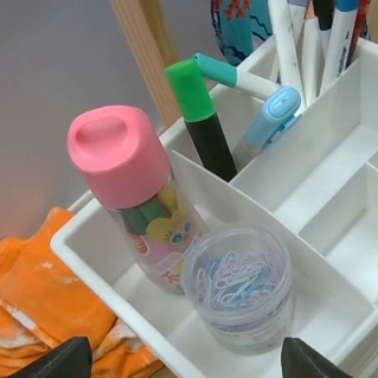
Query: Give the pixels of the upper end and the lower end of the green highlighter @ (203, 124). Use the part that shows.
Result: (179, 61) and (226, 182)
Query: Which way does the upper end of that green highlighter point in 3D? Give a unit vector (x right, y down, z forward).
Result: x=-0.38, y=-0.87, z=-0.32
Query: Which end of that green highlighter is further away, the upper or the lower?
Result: The lower end
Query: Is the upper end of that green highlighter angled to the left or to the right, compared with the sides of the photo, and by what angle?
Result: To the left by 21 degrees
